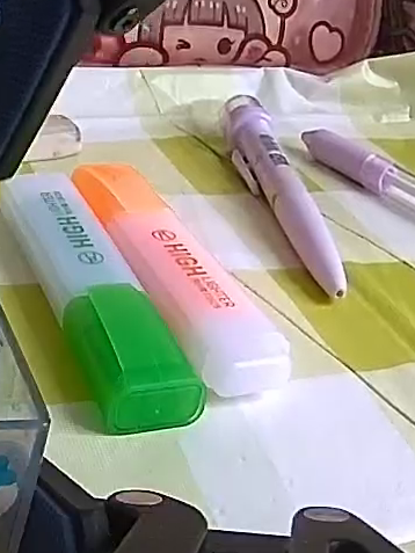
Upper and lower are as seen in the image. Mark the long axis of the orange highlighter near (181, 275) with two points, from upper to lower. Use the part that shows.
(89, 157) and (268, 396)

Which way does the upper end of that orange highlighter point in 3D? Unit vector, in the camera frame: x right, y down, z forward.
[-0.41, -0.50, 0.76]

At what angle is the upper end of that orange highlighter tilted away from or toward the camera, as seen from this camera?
53 deg away from the camera

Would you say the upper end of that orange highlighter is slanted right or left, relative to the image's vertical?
left

